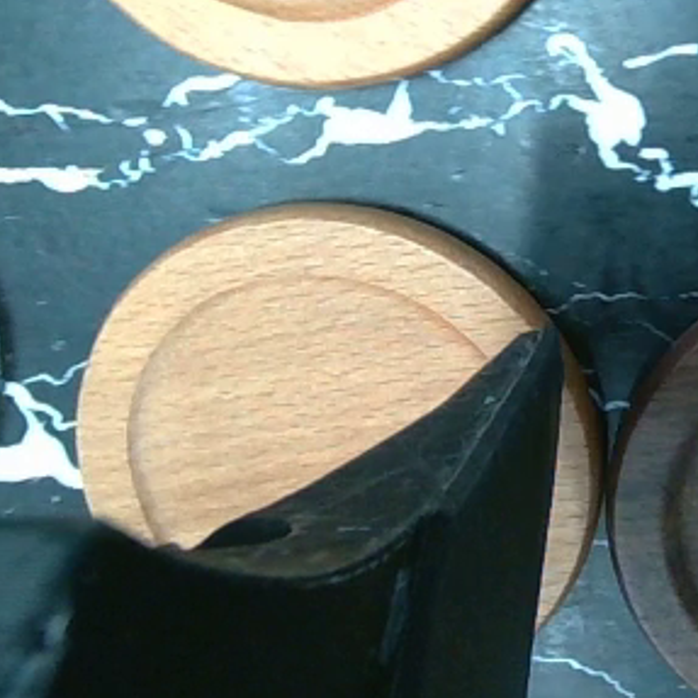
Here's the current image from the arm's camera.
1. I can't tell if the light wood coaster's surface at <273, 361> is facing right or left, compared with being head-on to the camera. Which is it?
left
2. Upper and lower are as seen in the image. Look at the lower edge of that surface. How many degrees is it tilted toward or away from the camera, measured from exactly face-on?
24° away
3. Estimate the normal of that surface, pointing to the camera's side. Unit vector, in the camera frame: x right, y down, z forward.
x=-0.33, y=0.36, z=-0.87
